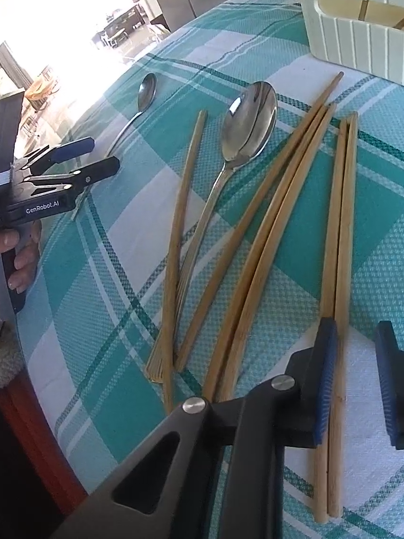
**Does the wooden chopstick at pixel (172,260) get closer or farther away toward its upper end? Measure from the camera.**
Farther away.

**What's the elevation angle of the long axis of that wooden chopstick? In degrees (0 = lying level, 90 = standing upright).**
1°.

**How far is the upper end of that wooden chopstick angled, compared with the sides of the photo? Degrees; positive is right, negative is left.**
7

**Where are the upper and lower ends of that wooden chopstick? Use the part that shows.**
(206,110) and (171,413)

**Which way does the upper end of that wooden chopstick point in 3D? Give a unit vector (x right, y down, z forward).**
x=0.07, y=-0.93, z=0.36

